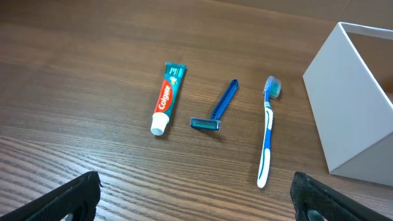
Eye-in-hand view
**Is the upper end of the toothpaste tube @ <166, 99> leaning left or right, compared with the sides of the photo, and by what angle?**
right by 18°

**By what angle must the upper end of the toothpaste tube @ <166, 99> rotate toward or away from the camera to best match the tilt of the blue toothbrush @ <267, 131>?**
turn it toward the camera by 4°

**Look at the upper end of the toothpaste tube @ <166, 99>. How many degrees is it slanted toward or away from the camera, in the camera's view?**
away by 45°

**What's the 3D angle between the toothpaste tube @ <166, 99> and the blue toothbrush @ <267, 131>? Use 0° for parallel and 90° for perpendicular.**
10°

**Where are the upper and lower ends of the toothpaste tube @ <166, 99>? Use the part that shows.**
<178, 62> and <155, 135>

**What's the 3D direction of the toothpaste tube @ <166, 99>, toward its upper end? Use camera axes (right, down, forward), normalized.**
(0.12, -0.73, 0.67)

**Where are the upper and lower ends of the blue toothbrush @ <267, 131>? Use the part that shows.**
<271, 76> and <263, 188>

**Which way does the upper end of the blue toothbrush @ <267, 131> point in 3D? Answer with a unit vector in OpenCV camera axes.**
(0.28, -0.71, 0.64)

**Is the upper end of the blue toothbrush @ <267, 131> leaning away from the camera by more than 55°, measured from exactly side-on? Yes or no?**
no

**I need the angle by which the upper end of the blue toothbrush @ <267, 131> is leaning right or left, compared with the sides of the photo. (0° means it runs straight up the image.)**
right by 4°

